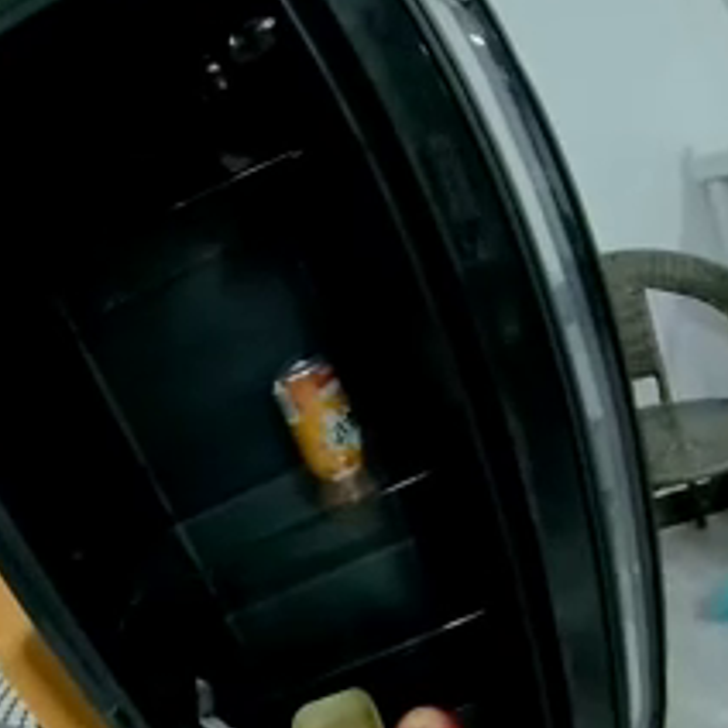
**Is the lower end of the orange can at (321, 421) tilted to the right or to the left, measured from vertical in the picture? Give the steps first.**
Ends: lower (345, 480); upper (295, 362)
Result: to the right

